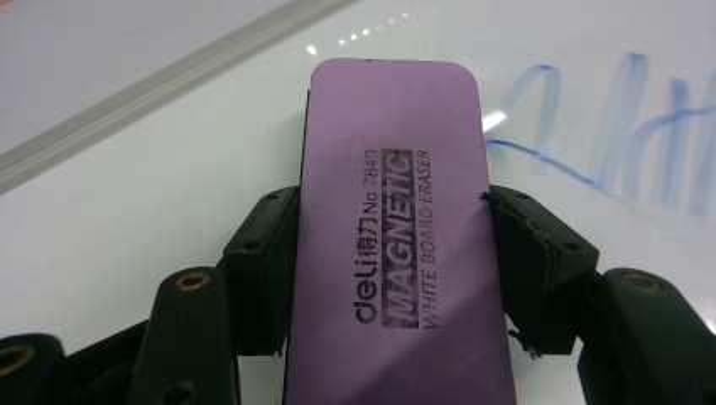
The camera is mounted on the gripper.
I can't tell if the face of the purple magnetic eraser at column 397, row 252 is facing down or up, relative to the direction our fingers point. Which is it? Up
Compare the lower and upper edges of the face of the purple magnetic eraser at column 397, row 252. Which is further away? The upper edge
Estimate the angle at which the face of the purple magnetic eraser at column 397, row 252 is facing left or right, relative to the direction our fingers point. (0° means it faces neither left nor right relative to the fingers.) 0°
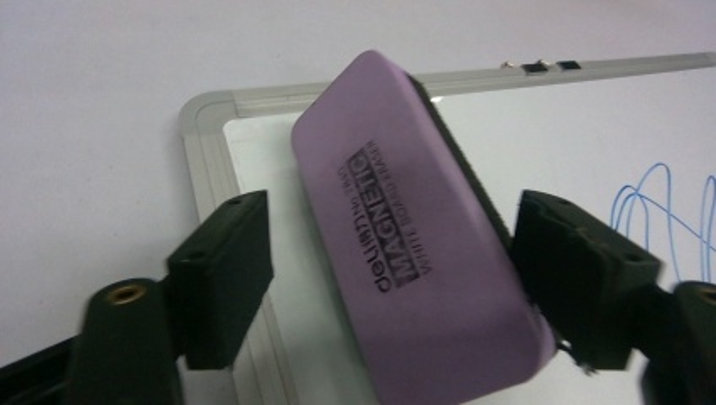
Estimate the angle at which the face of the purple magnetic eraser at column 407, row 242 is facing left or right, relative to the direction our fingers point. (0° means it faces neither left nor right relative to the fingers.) 35° left
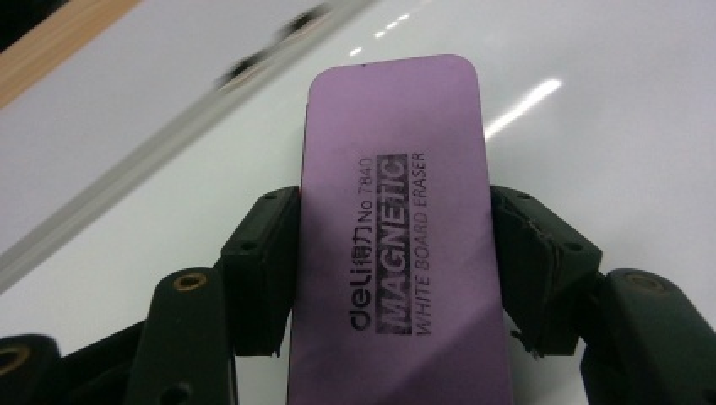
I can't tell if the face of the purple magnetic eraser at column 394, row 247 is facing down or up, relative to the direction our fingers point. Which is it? Up
